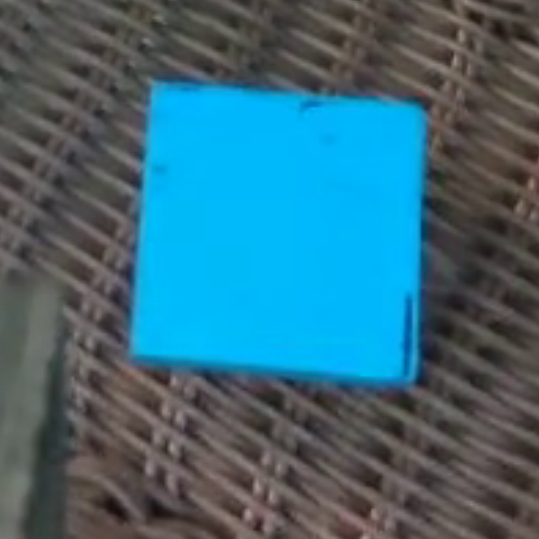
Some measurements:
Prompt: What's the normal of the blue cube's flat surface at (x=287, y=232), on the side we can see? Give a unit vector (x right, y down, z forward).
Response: (0.08, -0.08, -0.99)

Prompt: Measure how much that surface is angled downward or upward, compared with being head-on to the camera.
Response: 6 degrees upward.

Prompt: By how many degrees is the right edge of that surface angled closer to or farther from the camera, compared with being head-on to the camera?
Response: 5 degrees farther from the camera.

